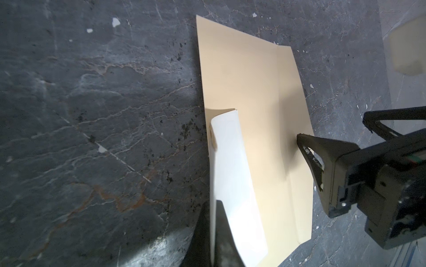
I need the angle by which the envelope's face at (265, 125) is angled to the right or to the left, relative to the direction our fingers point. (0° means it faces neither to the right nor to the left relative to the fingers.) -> right by 33°
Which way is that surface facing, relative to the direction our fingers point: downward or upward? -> up
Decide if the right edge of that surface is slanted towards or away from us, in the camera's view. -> away
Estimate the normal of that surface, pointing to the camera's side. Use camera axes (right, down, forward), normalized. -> x=0.49, y=-0.04, z=-0.87
